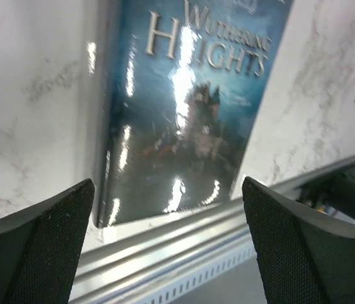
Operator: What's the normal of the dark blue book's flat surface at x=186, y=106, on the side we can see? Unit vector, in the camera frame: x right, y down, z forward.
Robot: (0.54, 0.40, -0.74)
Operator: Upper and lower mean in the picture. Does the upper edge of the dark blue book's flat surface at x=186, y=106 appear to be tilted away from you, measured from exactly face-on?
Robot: No.
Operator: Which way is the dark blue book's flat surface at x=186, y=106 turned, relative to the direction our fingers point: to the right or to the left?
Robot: To the right.
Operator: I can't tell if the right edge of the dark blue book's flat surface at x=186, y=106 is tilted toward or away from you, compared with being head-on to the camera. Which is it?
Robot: Away from me.
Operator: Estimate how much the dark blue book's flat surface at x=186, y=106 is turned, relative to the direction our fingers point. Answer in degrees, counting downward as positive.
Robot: -22
